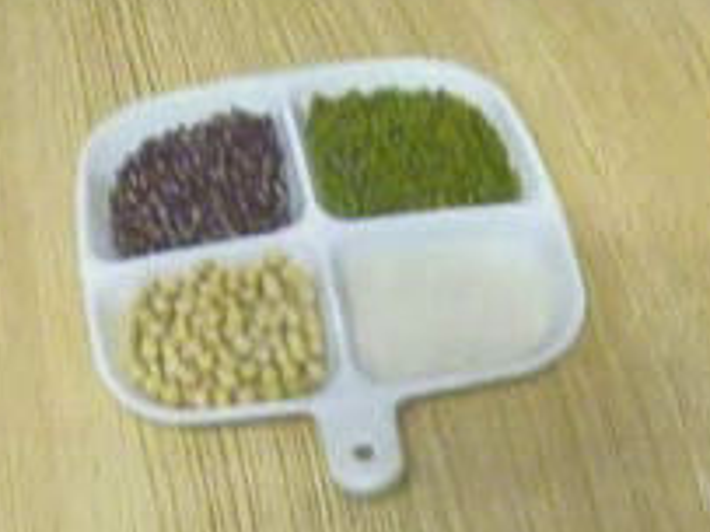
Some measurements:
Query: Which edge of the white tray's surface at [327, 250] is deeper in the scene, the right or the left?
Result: left
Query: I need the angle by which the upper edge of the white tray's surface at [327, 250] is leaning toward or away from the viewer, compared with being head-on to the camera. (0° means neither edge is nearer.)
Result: away by 38 deg
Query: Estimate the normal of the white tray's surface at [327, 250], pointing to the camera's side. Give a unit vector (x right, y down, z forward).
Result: x=-0.13, y=-0.60, z=-0.79
